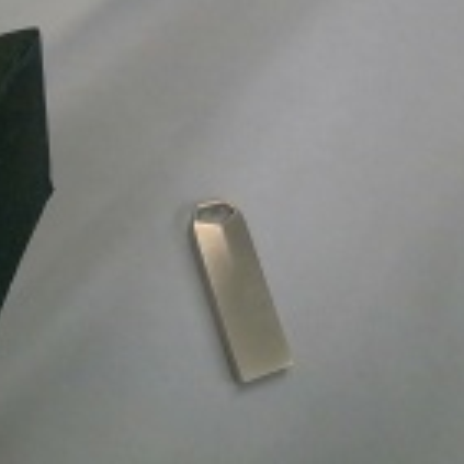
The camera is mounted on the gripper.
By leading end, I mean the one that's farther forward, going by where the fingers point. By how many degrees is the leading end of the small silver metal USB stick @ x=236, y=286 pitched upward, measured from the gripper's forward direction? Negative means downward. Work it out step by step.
Ends: upper x=208, y=200; lower x=266, y=378
Axis, lower to upper (right, down, forward): (-0.31, -0.93, 0.18)
Fingers: (-0.03, -0.50, 0.86)
Result: 48
